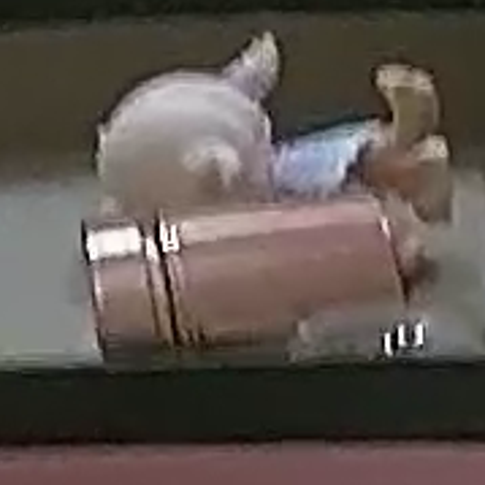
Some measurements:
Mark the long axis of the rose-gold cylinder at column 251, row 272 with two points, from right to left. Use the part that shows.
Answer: column 412, row 245 and column 91, row 301
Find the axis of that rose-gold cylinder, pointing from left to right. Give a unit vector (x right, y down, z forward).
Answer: x=0.98, y=-0.18, z=0.11
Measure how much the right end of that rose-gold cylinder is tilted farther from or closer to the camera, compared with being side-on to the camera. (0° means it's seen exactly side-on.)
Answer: farther by 6°
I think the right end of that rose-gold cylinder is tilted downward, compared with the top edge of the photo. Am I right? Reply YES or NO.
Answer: NO
